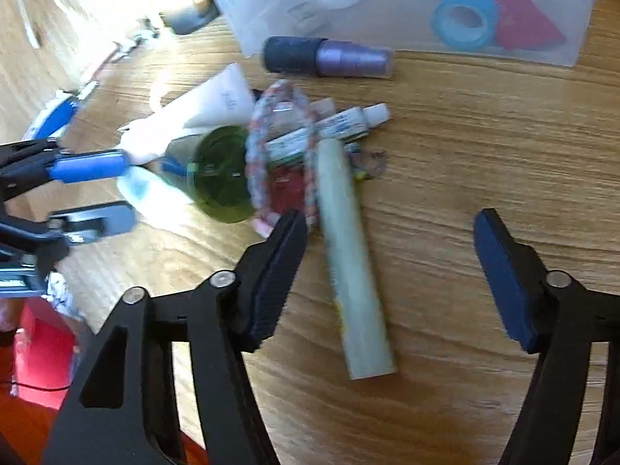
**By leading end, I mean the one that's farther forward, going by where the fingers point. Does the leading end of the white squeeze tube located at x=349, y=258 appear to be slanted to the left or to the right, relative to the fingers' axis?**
To the left

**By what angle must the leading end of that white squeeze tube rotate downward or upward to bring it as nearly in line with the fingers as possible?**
Turn it 34° downward

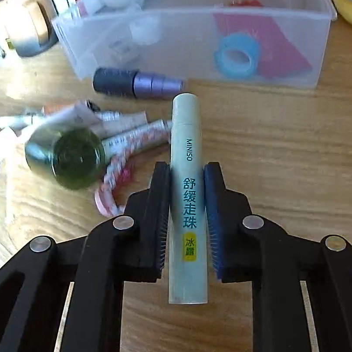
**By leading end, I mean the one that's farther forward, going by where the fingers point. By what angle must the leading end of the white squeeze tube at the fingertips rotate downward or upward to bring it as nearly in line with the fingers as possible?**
Turn it 37° downward

